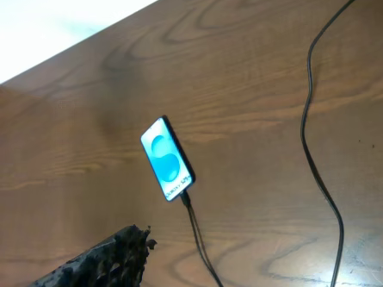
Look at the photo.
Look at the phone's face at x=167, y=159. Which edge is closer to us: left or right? the right edge
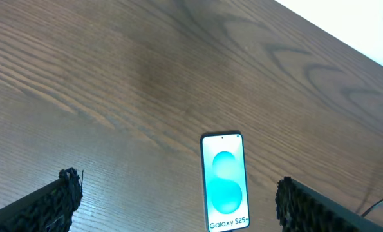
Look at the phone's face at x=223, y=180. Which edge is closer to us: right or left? the left edge
